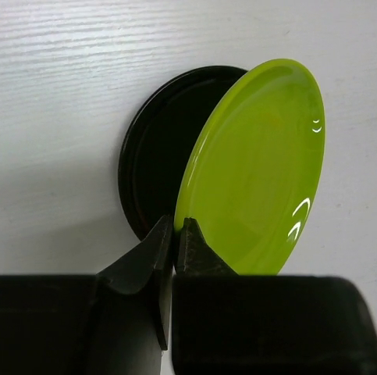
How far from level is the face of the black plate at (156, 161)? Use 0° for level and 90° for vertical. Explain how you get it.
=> Normal (right, down, forward): (0.48, 0.24, -0.84)
Up: (0.37, 0.21, -0.90)
Result: 8°
